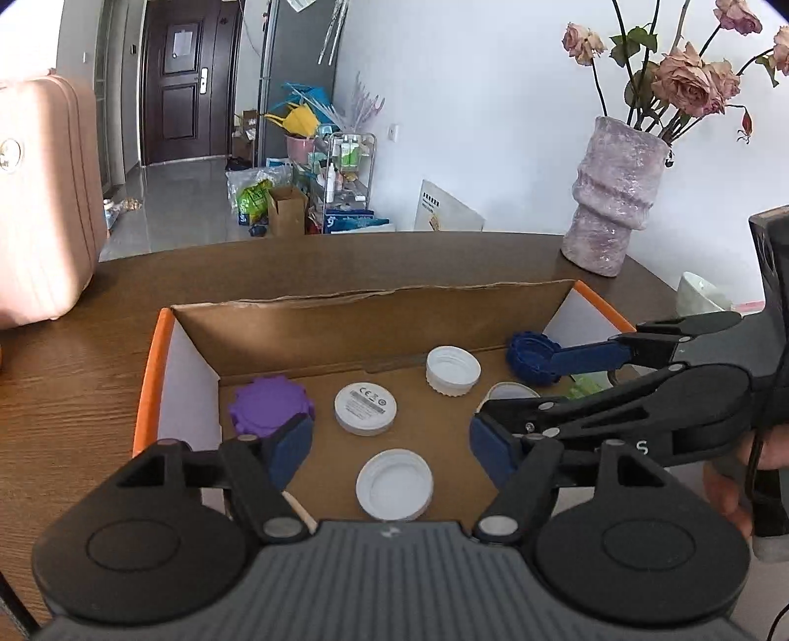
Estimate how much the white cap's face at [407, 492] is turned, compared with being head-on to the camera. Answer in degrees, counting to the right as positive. 9
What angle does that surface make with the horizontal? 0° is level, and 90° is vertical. 2°
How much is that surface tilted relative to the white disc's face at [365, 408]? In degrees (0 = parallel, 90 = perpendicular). 5°
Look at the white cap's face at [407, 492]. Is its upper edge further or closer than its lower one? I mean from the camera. further
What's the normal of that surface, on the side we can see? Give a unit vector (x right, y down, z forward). (0.11, -0.80, -0.59)
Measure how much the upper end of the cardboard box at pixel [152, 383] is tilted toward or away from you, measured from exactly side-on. 45° away from me
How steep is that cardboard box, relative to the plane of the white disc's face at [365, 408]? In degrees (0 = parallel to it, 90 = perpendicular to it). 5°
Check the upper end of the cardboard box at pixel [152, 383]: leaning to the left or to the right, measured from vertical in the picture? to the right
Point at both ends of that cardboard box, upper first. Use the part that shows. [168, 309] and [142, 458]
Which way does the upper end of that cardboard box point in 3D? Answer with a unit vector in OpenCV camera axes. (-0.33, -0.59, 0.73)
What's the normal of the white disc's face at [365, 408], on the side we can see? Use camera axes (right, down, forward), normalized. (0.15, -0.75, -0.65)
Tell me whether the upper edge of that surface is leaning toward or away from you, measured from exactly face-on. away from me
